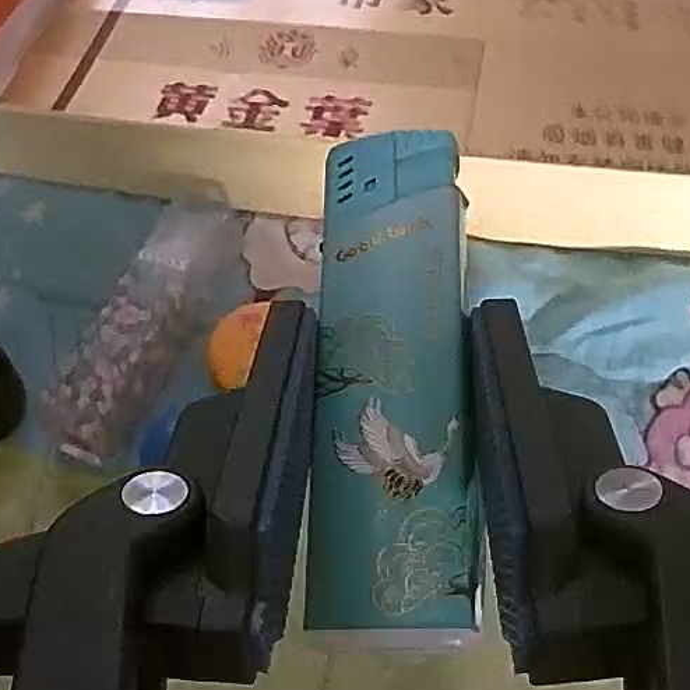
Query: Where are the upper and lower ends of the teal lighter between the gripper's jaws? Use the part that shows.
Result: column 387, row 128 and column 394, row 632
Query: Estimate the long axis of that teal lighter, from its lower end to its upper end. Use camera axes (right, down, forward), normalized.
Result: [0.02, -0.89, 0.45]
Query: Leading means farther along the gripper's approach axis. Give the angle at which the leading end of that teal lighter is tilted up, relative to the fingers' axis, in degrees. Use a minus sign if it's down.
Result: 32
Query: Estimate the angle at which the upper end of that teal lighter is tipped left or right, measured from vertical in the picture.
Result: left by 1°
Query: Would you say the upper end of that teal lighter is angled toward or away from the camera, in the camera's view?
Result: away
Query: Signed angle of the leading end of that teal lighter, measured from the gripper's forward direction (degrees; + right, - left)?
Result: -1
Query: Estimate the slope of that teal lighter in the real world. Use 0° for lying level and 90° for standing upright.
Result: 6°
